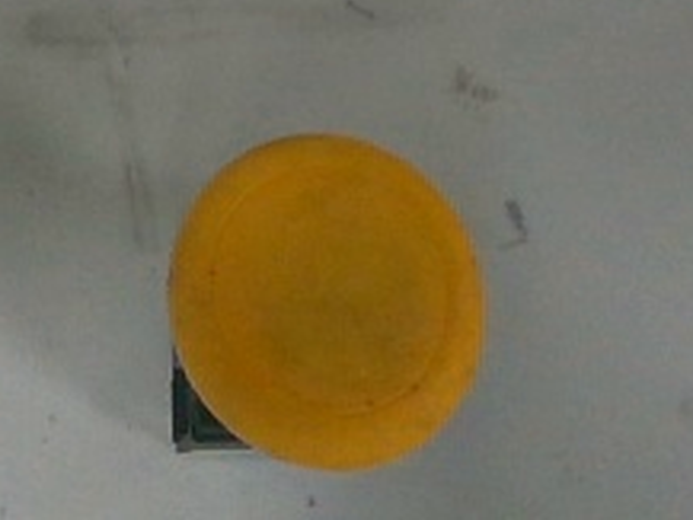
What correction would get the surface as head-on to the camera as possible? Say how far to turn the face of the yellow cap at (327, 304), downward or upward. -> Turn it 12 degrees down
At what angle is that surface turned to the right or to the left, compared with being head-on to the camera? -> 5 degrees right
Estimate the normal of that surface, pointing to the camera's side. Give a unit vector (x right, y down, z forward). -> (0.09, -0.23, -0.97)
